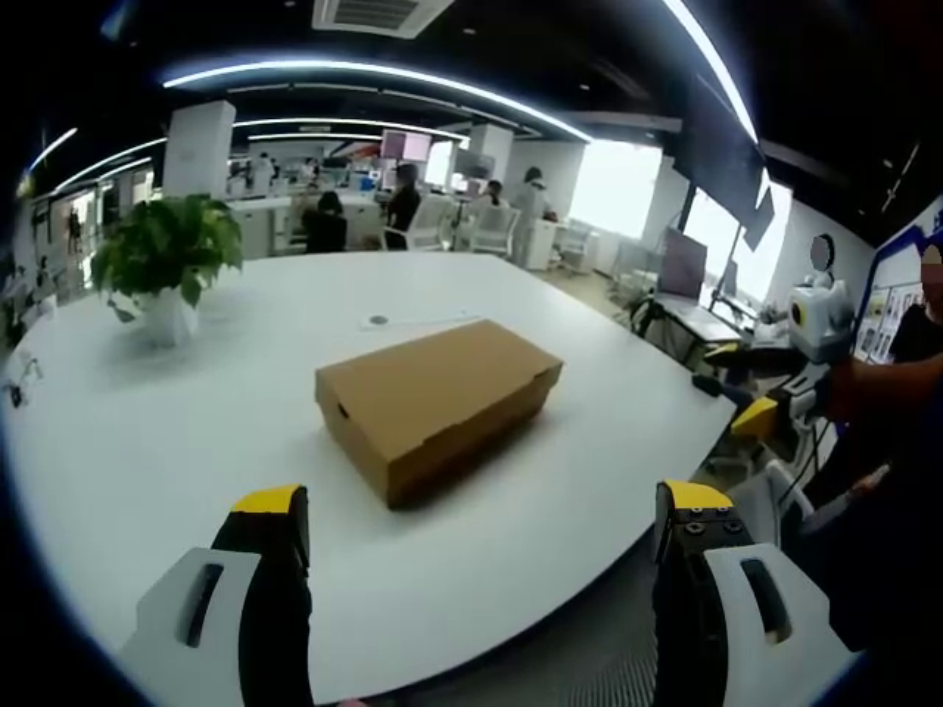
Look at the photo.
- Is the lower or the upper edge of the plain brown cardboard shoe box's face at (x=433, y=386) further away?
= Upper.
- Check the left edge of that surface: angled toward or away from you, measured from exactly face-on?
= Toward.
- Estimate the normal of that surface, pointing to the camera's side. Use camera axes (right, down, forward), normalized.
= x=0.18, y=-0.84, z=-0.51
